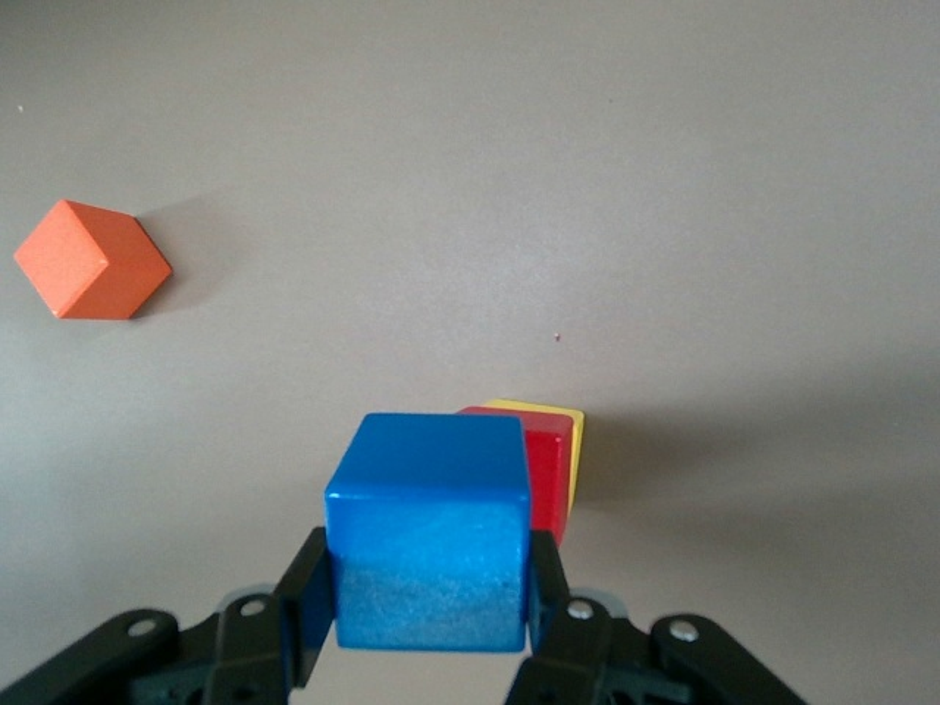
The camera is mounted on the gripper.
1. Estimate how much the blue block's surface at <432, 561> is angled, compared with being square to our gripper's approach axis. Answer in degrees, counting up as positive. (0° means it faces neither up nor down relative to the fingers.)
-2
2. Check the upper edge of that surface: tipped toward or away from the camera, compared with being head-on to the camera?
Toward the camera
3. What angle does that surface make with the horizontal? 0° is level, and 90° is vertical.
14 degrees
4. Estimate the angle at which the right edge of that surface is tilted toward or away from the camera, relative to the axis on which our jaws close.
3 degrees toward the camera
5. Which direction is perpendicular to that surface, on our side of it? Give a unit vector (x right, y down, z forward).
x=-0.06, y=0.15, z=-0.99
